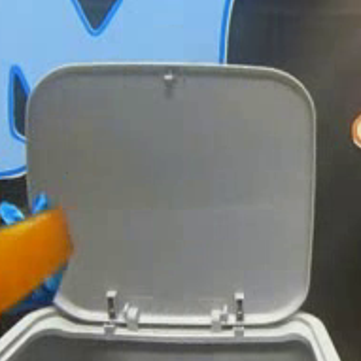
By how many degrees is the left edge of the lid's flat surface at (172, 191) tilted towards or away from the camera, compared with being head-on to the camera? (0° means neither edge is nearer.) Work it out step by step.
Normal (right, down, forward): x=-0.04, y=0.28, z=-0.96
Result: away by 3°
